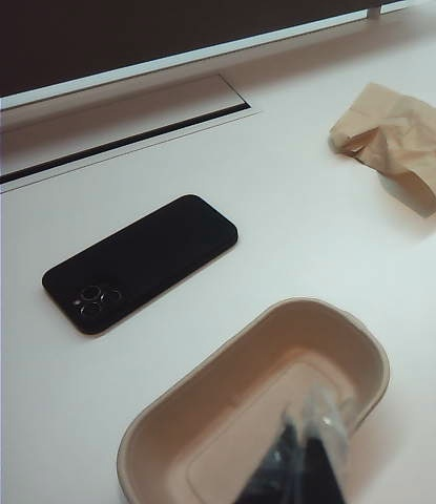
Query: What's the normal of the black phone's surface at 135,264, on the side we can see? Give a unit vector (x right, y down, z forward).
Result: (-0.11, -0.64, -0.76)
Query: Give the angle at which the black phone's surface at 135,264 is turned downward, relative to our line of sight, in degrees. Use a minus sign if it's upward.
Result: -40
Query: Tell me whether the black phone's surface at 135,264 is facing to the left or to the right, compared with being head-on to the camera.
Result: Left
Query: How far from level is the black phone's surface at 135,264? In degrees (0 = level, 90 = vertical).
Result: 1 degree
